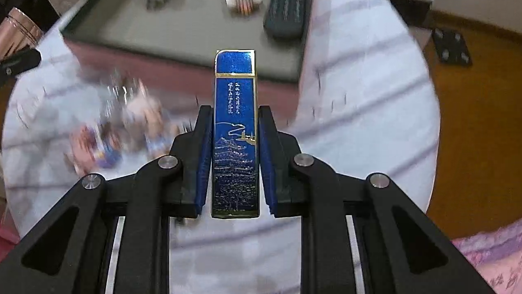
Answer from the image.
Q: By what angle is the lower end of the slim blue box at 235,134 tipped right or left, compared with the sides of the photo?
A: 1° left.
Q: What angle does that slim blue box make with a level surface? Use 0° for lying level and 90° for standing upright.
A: 8°.
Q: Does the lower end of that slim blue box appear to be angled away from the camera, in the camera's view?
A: Nope.
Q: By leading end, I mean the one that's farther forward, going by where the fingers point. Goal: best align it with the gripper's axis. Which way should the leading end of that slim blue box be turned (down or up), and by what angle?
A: Turn it 43° down.
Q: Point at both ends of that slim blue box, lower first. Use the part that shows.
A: 233,218 and 236,50
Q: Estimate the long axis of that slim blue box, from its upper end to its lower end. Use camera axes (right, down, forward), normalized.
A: [0.02, 0.98, -0.18]
